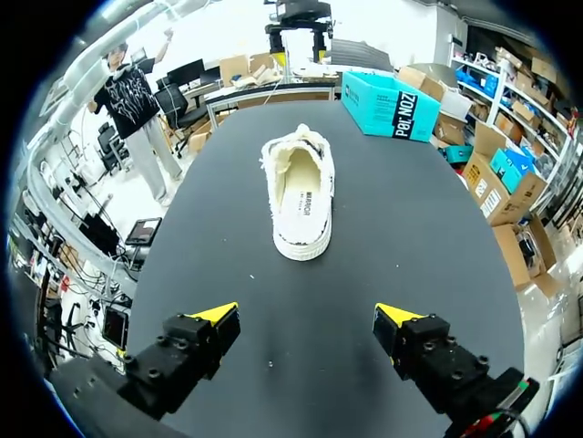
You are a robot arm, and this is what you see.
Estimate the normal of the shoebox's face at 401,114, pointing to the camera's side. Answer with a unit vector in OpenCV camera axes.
x=-0.01, y=0.78, z=-0.62
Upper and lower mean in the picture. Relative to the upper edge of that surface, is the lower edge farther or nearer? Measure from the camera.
Farther.
